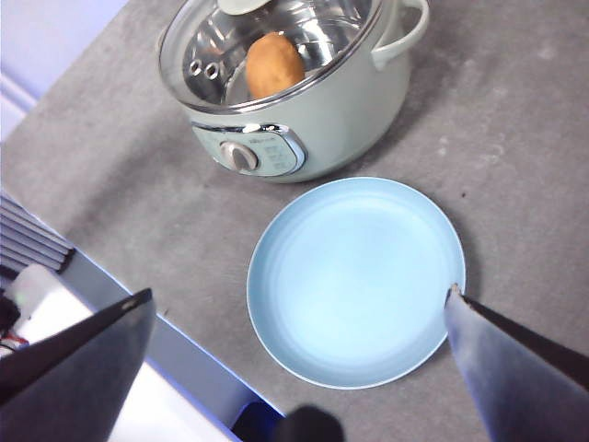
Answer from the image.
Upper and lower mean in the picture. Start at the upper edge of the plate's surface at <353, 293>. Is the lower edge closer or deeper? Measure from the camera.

closer

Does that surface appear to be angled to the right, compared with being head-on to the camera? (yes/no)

no

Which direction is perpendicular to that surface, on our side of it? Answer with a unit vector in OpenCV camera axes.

x=-0.37, y=-0.43, z=-0.82

